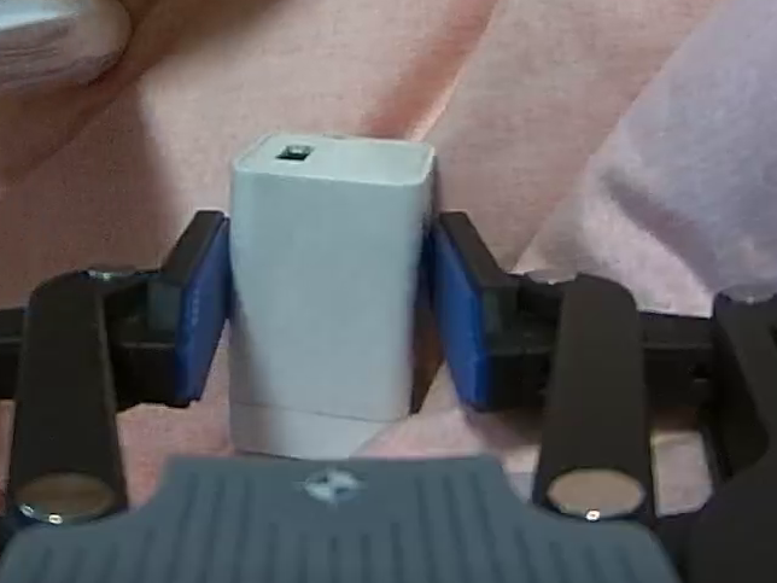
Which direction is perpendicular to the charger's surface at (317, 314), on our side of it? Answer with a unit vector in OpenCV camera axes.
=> x=-0.18, y=0.31, z=-0.93
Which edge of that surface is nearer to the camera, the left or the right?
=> The right edge
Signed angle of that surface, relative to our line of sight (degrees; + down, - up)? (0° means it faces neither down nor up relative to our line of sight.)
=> 20
